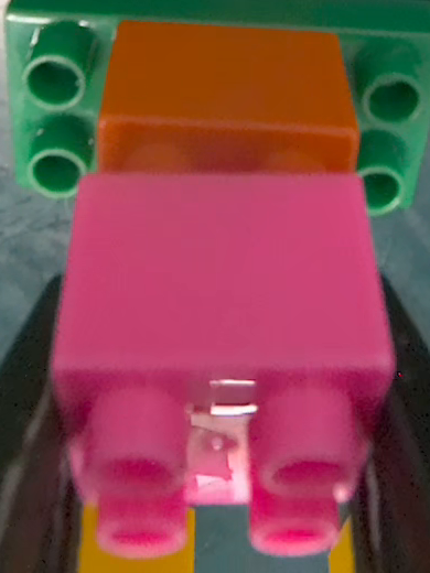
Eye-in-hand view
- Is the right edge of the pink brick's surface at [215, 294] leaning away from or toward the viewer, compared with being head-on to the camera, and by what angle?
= away by 6 degrees
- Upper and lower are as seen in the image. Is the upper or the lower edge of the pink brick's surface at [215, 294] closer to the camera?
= lower
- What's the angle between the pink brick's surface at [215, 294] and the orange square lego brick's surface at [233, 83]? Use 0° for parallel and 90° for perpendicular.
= 11 degrees
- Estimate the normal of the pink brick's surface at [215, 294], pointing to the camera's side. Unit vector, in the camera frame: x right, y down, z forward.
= (0.09, -0.50, -0.86)
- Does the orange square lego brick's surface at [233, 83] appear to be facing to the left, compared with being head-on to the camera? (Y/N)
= N
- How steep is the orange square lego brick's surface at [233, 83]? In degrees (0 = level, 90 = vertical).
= 88 degrees
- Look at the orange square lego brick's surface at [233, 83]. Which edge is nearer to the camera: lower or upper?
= lower
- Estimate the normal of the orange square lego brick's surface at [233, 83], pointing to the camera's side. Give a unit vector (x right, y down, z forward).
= (0.08, -0.66, -0.75)
